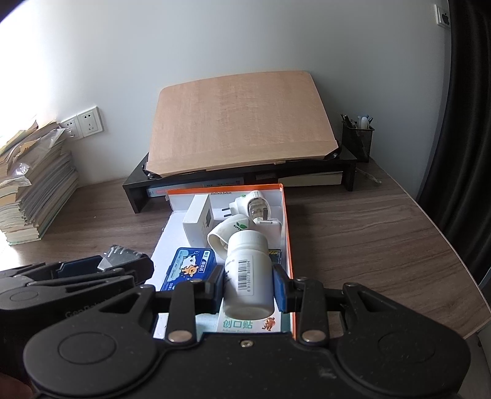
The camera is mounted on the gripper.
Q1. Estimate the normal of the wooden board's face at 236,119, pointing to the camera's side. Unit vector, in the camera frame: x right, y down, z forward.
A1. (-0.07, -0.35, -0.94)

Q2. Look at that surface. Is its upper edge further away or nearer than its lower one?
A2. further away

